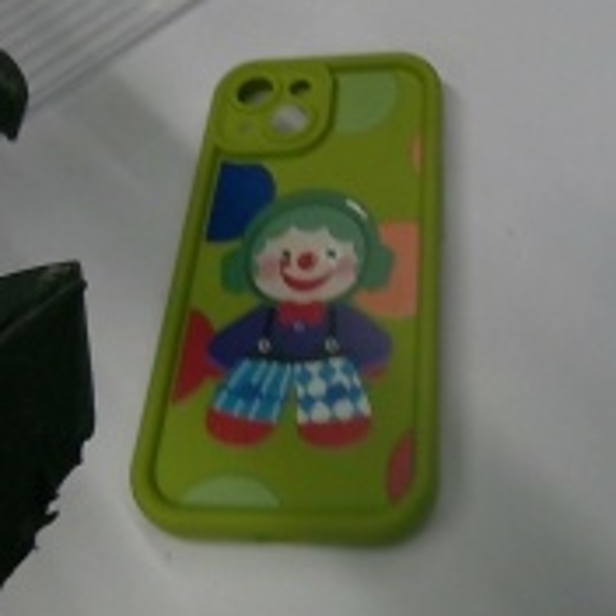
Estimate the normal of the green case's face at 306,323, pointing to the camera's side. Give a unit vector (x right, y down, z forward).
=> (-0.22, -0.44, -0.87)
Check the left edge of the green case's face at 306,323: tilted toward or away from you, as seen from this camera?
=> away
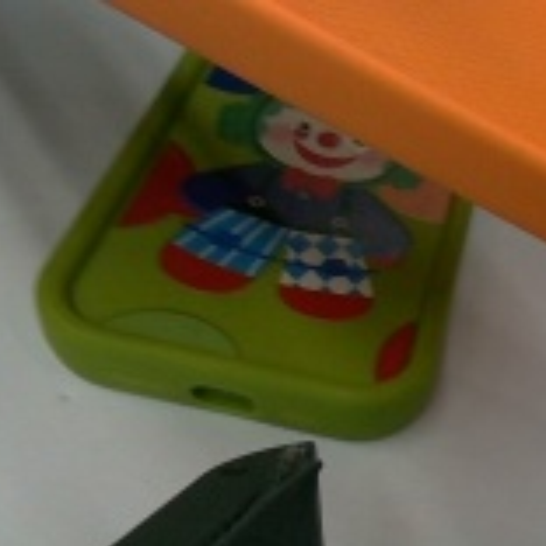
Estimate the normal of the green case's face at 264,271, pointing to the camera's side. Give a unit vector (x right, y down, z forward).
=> (-0.02, -0.66, -0.75)
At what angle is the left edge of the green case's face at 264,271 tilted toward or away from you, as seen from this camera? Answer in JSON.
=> {"direction": "away", "degrees": 2}
